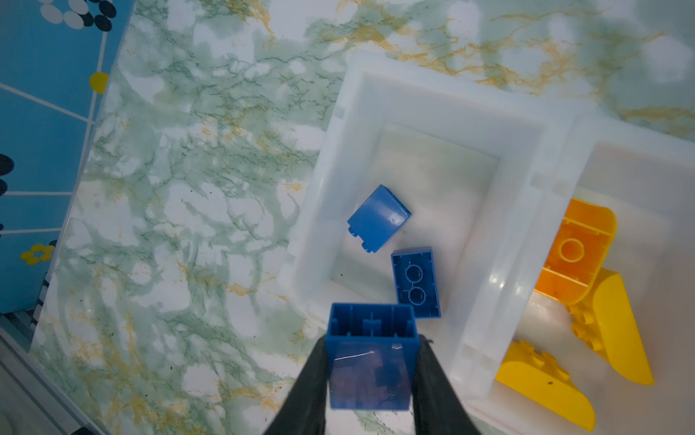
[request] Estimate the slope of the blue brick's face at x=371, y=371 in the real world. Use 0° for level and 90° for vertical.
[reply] 21°
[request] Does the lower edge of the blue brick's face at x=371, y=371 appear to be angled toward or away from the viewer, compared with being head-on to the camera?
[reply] Away from the viewer
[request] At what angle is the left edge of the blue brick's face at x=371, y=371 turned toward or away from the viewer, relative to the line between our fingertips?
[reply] 3° away from the viewer
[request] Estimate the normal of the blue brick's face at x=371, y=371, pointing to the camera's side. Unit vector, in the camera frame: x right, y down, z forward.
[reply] x=-0.11, y=0.31, z=-0.94
